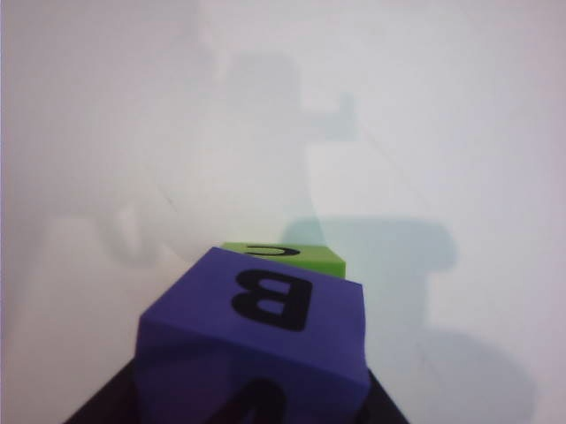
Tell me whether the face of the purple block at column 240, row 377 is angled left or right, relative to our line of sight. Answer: Left
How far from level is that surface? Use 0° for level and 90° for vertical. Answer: 10°
